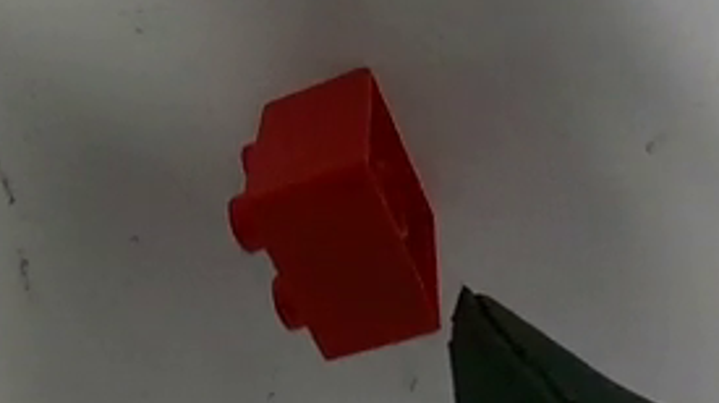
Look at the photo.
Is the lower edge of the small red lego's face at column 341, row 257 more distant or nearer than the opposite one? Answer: more distant
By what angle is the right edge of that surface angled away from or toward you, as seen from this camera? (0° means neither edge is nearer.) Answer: 3 degrees toward
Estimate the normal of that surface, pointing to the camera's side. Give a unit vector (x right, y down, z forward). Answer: x=-0.02, y=0.52, z=-0.86
